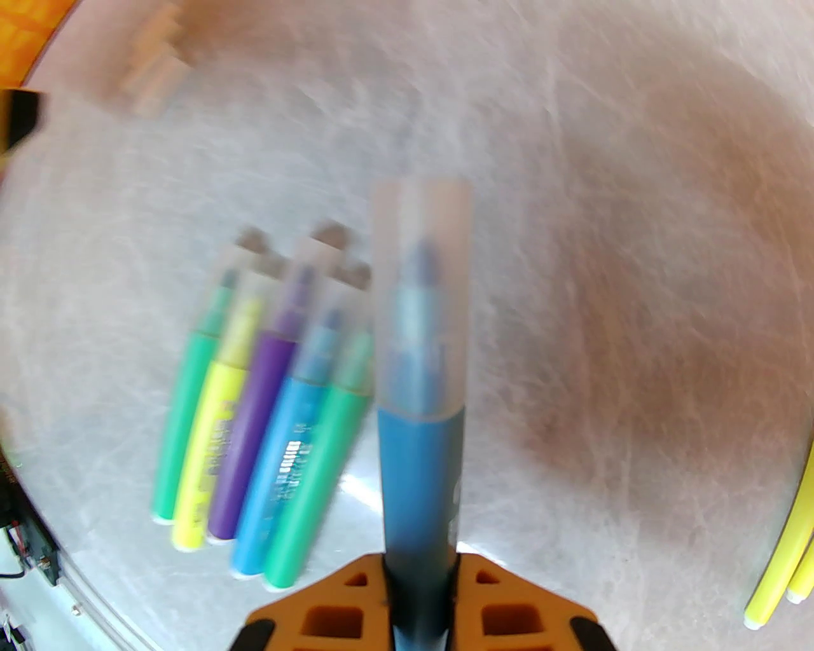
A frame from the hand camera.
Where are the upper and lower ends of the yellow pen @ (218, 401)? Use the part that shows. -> (271, 254) and (183, 551)
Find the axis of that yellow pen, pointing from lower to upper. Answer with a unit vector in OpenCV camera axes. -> (0.39, -0.92, -0.03)
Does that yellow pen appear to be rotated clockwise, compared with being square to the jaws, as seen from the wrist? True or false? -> True.
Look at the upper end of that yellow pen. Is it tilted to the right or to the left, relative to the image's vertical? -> Right.
